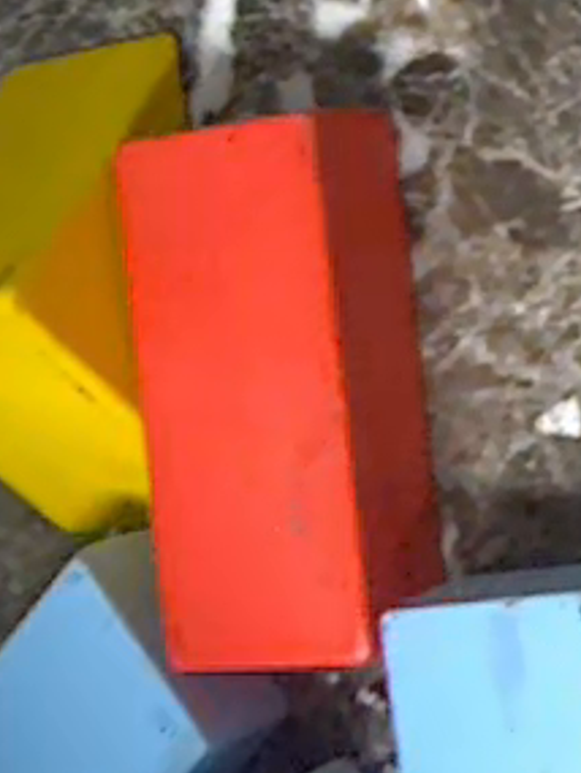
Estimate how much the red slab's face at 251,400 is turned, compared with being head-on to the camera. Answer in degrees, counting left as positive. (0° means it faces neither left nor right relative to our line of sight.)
42

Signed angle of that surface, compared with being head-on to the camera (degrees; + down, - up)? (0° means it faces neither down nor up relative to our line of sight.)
10

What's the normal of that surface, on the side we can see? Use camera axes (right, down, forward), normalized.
(-0.66, 0.13, -0.74)

